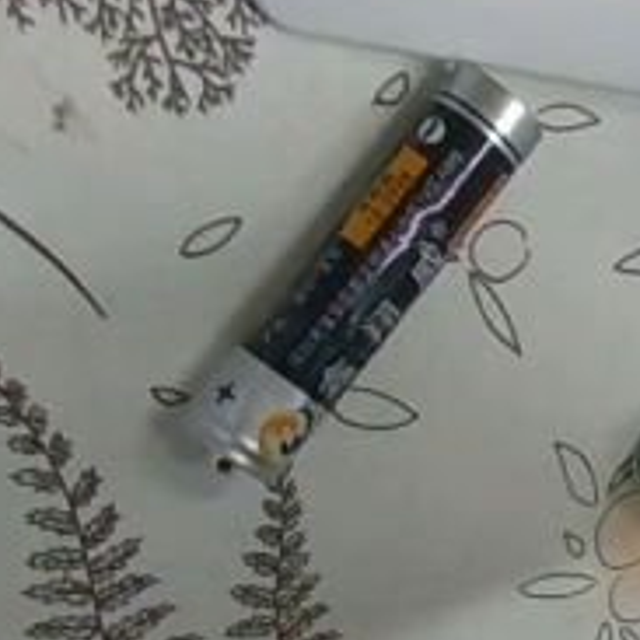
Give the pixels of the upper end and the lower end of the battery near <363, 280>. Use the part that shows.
<507, 90> and <220, 470>

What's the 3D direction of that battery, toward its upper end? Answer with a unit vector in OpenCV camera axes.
[0.60, -0.80, 0.05]

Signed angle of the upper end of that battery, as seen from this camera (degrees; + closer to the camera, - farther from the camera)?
-5

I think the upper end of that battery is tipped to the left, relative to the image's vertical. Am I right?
No.

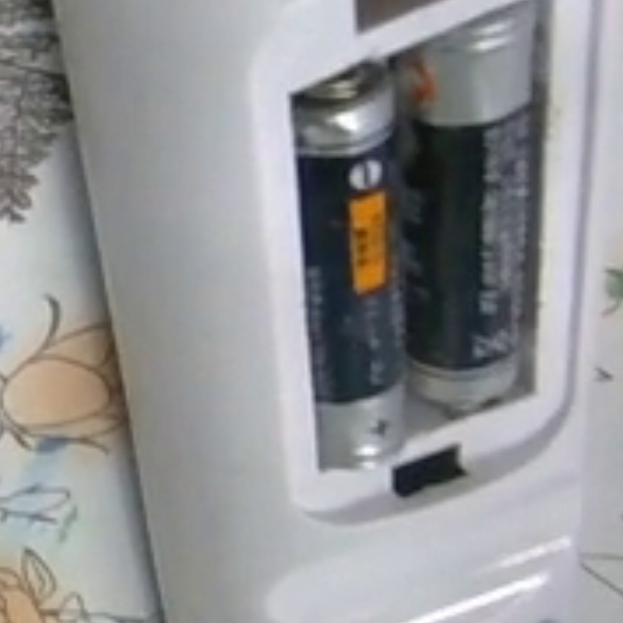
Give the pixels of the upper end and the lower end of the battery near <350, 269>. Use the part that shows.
<339, 69> and <361, 467>

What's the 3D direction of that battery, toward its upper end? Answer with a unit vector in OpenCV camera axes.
[-0.06, -0.78, -0.63]

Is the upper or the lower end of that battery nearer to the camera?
The upper end.

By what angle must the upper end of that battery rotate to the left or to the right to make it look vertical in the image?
Turn it 3 degrees to the right.

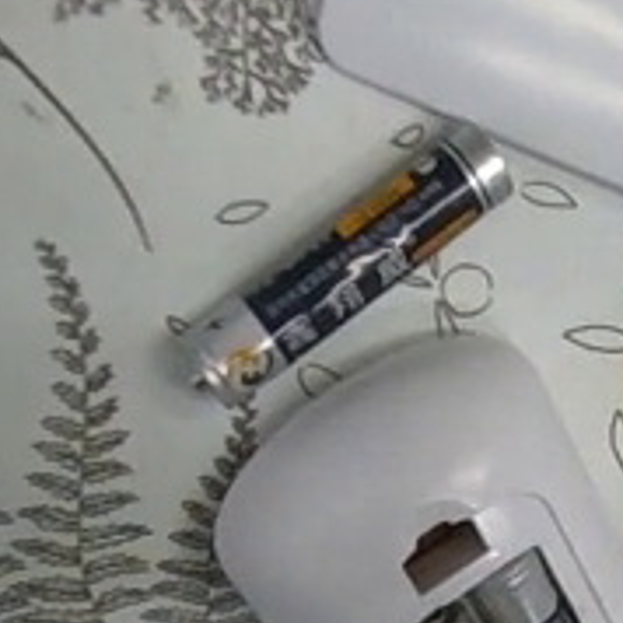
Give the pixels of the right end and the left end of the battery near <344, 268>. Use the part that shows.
<498, 150> and <194, 383>

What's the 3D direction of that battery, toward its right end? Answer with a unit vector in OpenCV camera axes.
[0.80, -0.59, 0.09]

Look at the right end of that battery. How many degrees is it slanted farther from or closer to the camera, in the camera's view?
7 degrees farther from the camera.

